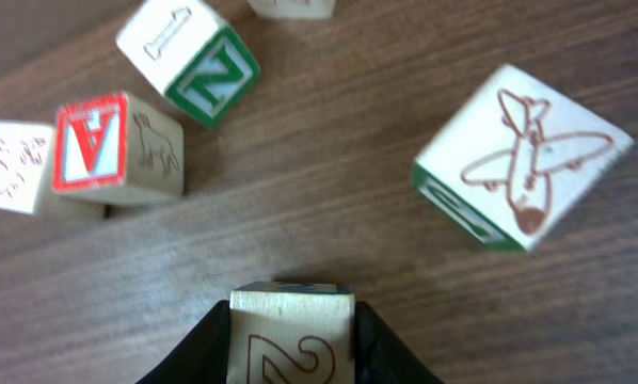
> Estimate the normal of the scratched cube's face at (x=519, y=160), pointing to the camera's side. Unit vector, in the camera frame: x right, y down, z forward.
x=-0.22, y=-0.15, z=-0.97
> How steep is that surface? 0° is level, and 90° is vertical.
1°
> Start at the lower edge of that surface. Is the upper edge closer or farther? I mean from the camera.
farther
